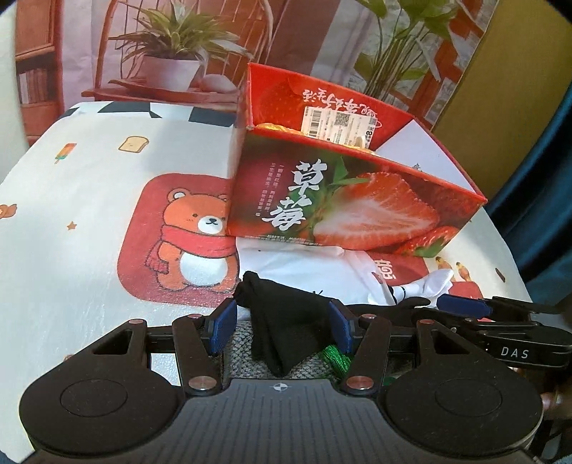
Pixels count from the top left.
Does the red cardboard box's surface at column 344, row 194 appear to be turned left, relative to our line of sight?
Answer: no
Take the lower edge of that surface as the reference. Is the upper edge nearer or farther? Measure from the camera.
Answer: nearer
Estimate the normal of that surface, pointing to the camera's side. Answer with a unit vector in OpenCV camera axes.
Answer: [0.09, 0.75, -0.65]
